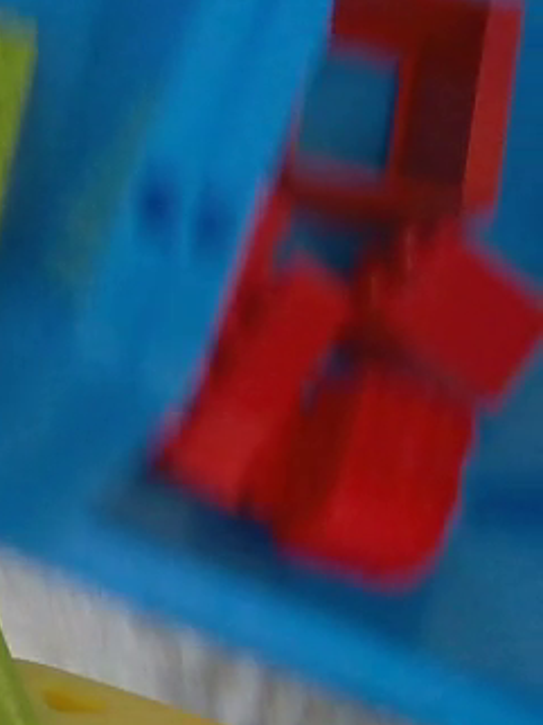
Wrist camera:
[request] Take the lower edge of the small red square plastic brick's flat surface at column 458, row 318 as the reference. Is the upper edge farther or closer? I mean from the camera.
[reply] Farther.
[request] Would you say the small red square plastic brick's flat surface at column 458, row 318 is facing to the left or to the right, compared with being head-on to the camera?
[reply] To the right.
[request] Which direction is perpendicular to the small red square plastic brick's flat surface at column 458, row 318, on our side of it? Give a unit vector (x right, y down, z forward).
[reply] x=0.45, y=-0.09, z=-0.89
